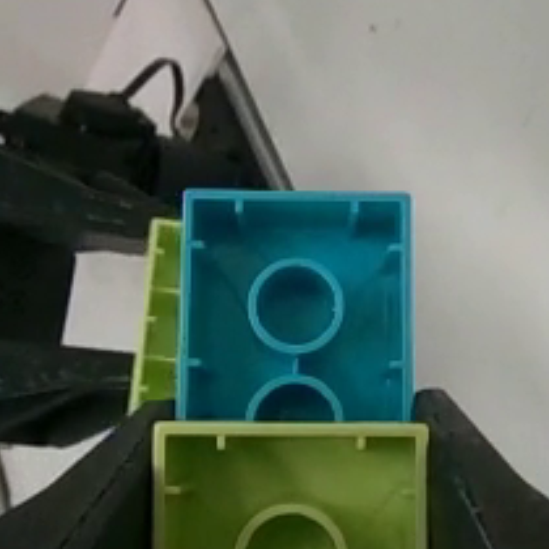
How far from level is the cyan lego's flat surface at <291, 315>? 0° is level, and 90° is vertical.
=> 58 deg
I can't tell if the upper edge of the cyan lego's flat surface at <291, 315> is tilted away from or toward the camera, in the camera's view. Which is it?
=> Away from the camera
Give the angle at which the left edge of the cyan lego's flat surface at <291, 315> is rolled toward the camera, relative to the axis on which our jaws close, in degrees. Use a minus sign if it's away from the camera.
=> 4
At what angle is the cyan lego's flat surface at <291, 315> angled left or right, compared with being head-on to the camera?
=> Right by 1 deg
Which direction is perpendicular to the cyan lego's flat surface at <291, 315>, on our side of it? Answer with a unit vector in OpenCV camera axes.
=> x=-0.01, y=-0.27, z=-0.96
